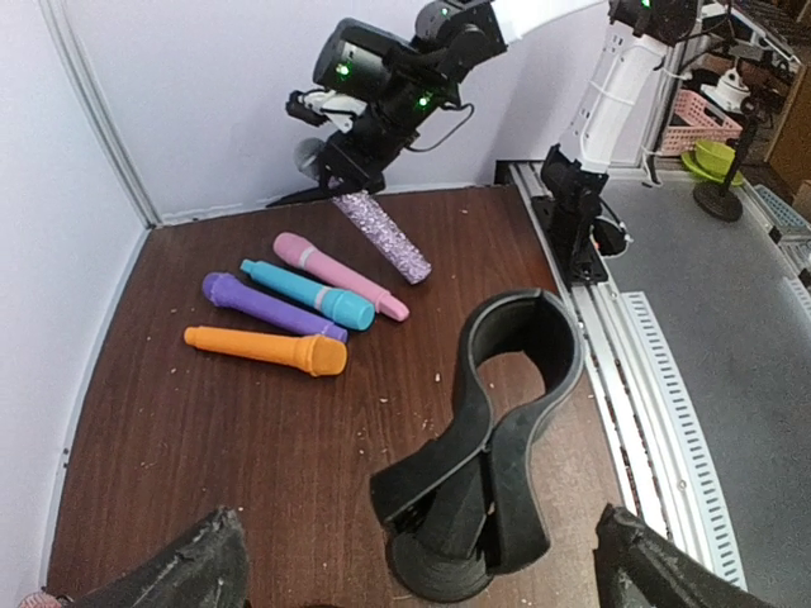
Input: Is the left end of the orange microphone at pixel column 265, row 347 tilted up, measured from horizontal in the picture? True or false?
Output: True.
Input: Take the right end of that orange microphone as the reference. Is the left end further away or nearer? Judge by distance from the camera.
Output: Further away.
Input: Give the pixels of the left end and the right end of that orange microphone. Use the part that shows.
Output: column 184, row 334 and column 346, row 359
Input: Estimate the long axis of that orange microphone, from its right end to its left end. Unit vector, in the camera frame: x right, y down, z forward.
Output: x=-0.96, y=-0.08, z=0.27
